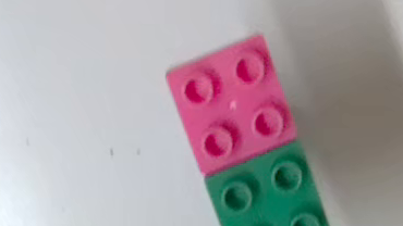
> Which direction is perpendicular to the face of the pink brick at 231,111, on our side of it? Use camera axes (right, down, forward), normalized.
x=-0.03, y=0.11, z=-0.99
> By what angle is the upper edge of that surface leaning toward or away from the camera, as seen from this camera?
6 degrees toward the camera
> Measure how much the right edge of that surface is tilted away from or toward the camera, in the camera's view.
0 degrees
